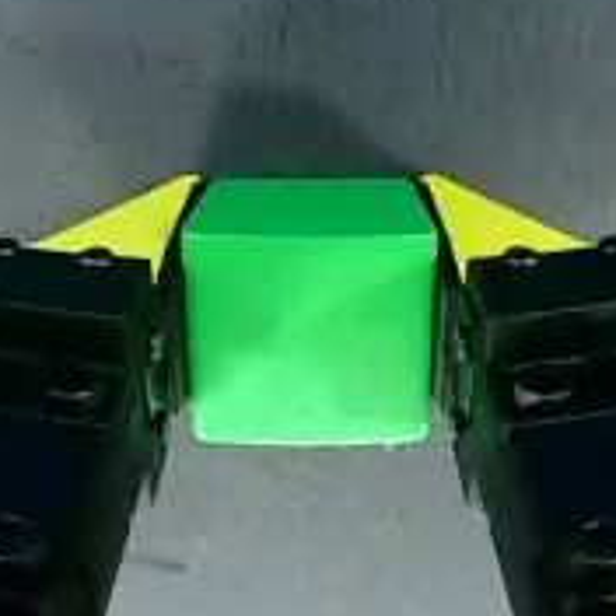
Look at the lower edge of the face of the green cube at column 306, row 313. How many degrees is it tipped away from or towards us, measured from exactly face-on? 29° away
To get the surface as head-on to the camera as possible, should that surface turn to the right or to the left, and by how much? turn it 2° right
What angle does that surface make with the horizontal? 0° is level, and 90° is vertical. 6°
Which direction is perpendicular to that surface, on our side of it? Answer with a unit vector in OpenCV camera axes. [-0.02, 0.47, -0.88]
